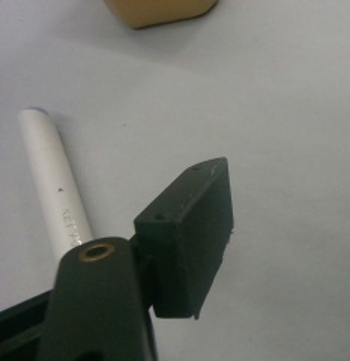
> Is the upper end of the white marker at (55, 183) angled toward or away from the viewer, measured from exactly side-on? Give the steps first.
Ends: upper (32, 108); lower (76, 254)
Axis, lower to upper (right, down, forward): [-0.34, -0.70, 0.63]
Result: Away.
